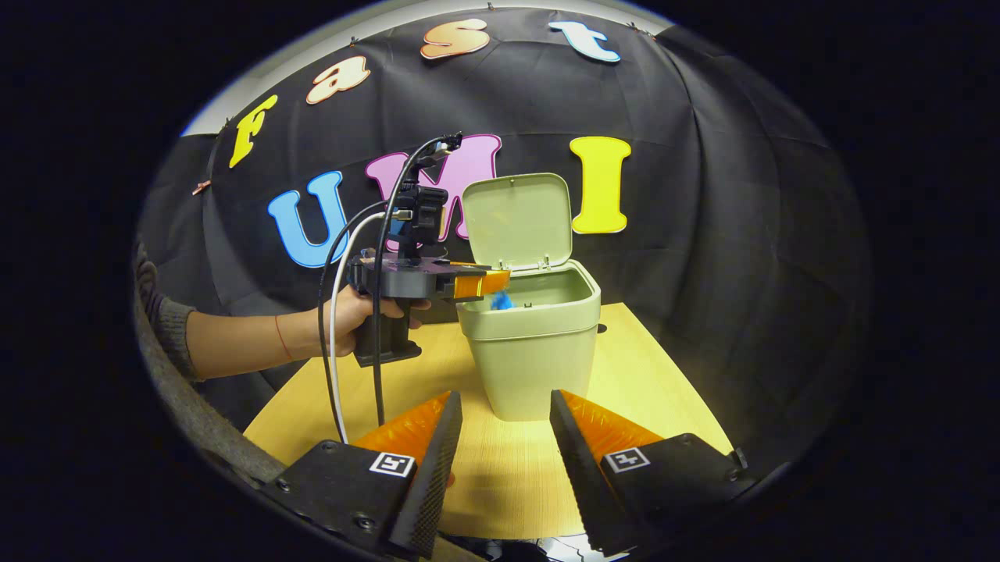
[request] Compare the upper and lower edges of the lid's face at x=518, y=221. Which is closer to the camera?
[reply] The upper edge.
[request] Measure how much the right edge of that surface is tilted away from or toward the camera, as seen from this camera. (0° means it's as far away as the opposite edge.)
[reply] 0 degrees.
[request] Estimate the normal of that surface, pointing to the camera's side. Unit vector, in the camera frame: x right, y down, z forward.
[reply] x=-0.07, y=0.44, z=-0.89
